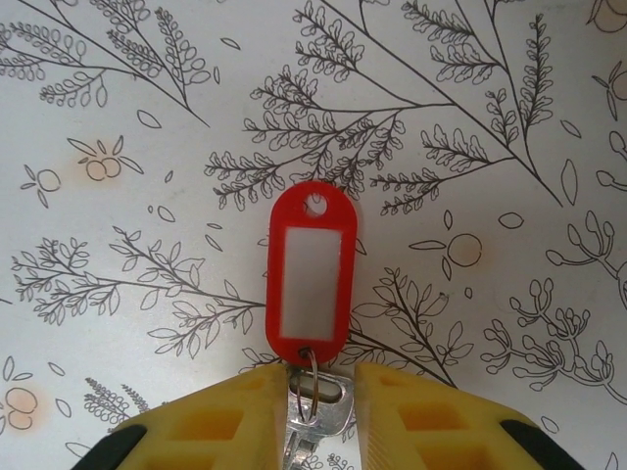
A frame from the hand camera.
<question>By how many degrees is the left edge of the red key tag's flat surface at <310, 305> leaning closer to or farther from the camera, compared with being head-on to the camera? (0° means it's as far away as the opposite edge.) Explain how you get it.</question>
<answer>Normal (right, down, forward): [-0.03, 0.09, -1.00]
Result: farther by 3°</answer>
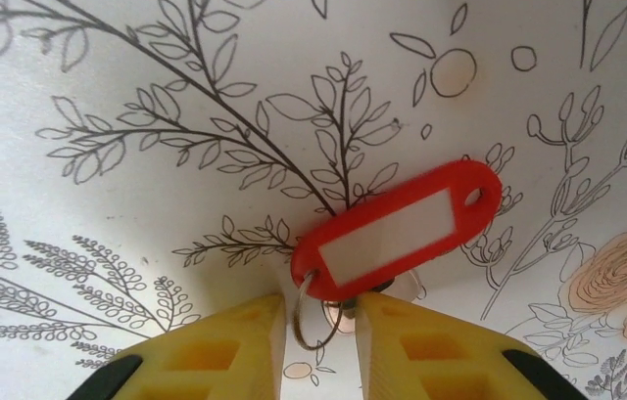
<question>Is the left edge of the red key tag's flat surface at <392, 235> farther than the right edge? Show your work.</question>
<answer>Normal (right, down, forward): [0.20, 0.55, -0.81]
Result: no</answer>
